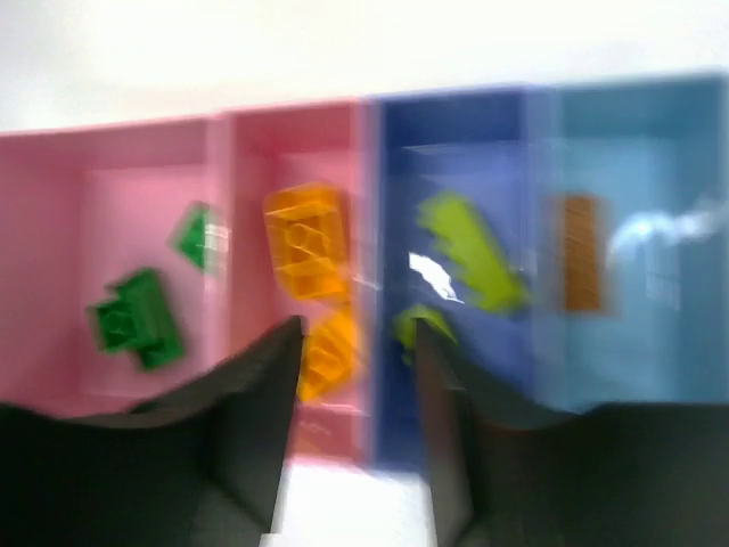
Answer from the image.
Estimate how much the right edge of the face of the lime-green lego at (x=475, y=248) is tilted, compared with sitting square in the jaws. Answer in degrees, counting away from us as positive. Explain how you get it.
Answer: Normal (right, down, forward): x=-0.24, y=-0.04, z=-0.97
Line between the fingertips: x=1.00, y=0.00, z=-0.03
Result: -12
